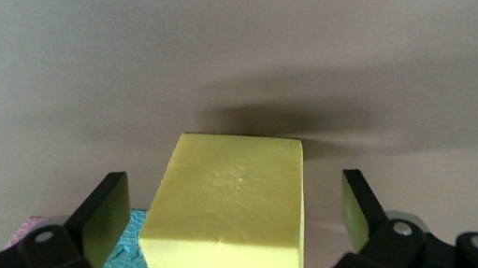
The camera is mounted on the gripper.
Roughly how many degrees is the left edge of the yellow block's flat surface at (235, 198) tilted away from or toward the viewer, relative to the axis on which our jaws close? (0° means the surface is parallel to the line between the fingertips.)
1° away
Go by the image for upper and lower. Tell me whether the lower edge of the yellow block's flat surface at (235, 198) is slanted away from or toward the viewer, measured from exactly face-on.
toward
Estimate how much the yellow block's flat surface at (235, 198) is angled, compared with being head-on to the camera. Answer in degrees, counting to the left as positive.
5
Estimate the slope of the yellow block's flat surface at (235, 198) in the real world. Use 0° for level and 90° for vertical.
89°
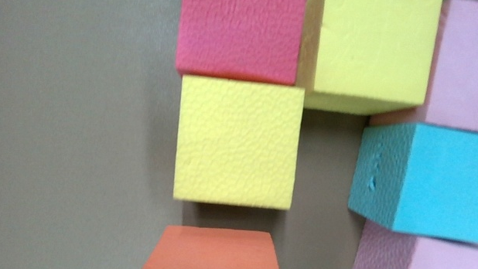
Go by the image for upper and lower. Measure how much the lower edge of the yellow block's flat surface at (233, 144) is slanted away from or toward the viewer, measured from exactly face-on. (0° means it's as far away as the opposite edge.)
0°
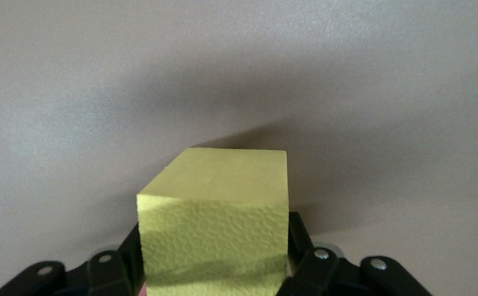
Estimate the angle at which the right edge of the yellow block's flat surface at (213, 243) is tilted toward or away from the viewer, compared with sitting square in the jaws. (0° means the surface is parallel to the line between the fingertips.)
8° toward
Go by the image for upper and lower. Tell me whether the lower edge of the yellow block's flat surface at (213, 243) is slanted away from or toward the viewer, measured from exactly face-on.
away
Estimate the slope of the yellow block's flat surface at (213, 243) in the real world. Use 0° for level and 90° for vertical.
1°
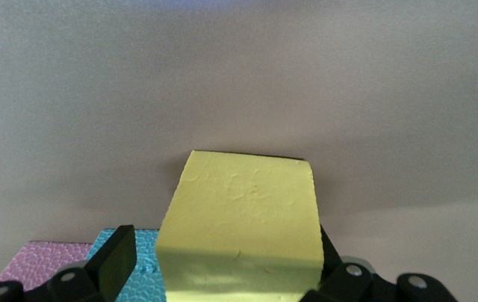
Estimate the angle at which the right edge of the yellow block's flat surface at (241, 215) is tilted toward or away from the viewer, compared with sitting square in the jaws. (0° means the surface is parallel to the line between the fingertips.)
3° away
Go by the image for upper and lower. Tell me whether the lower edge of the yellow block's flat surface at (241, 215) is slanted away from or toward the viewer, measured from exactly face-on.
toward
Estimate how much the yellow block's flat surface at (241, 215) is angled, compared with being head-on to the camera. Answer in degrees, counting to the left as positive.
-3
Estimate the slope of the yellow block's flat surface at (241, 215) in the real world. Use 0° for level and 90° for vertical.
85°
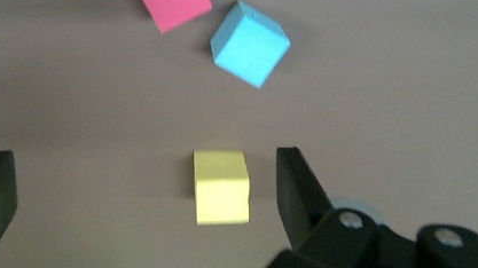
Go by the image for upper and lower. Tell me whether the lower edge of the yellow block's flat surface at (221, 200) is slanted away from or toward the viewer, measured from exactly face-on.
away
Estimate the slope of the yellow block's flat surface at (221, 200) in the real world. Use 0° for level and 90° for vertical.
1°
